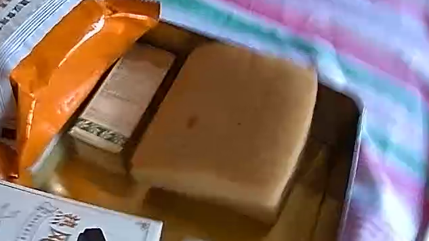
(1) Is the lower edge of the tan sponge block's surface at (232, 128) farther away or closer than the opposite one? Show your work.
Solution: Normal (right, down, forward): [-0.14, -0.51, -0.85]
Result: Closer
